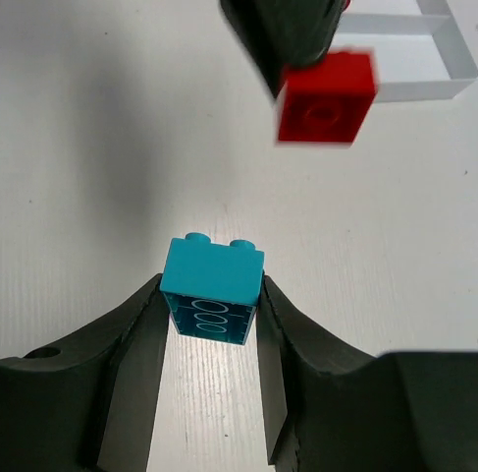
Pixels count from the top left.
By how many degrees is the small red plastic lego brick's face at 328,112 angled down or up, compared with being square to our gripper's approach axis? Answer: 4 degrees down
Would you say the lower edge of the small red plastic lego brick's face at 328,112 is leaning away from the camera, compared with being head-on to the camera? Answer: yes
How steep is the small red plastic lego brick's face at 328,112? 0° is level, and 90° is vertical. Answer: 73 degrees
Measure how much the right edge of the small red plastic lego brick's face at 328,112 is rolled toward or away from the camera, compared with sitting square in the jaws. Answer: 2 degrees toward the camera
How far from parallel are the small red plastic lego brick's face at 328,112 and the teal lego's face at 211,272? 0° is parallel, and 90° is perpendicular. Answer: 76 degrees
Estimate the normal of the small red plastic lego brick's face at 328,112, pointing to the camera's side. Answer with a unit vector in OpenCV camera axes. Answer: x=-0.03, y=0.80, z=-0.59
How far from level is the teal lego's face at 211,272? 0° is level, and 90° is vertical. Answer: 13 degrees
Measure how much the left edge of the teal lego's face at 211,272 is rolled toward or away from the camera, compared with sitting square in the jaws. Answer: 3 degrees toward the camera
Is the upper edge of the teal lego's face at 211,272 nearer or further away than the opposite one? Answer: further away
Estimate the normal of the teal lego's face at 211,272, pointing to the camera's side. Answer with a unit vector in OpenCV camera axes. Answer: x=0.07, y=-0.37, z=-0.93
